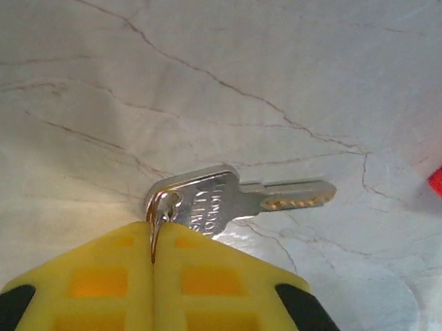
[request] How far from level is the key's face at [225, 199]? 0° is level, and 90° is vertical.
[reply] 2°
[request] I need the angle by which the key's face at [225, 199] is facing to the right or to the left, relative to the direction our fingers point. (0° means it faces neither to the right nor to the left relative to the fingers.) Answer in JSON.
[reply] {"direction": "right", "degrees": 15}
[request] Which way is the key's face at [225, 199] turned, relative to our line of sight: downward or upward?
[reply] Down
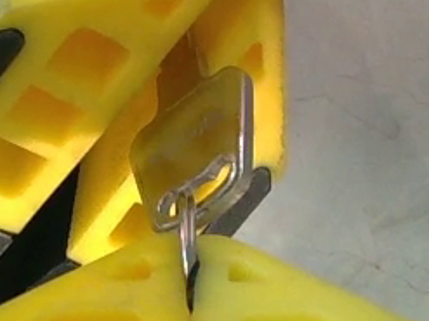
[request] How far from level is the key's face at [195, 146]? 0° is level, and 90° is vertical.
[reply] 19°
